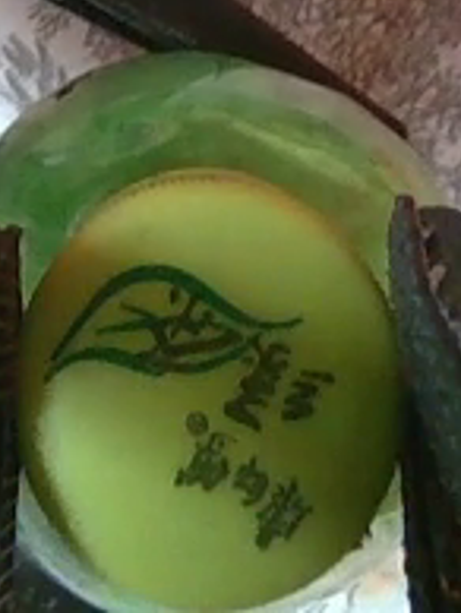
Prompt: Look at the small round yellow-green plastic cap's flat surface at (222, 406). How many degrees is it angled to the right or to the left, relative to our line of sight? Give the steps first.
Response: Normal (right, down, forward): (0.10, 0.04, -0.99)
Result: 5 deg right

